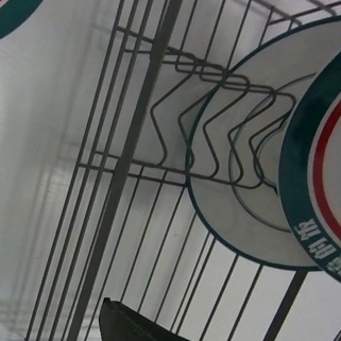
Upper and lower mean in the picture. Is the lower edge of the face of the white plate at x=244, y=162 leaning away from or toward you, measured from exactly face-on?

toward me

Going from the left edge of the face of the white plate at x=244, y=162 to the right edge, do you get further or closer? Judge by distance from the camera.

closer

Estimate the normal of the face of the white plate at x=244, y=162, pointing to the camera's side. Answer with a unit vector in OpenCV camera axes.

(-0.57, -0.12, -0.81)

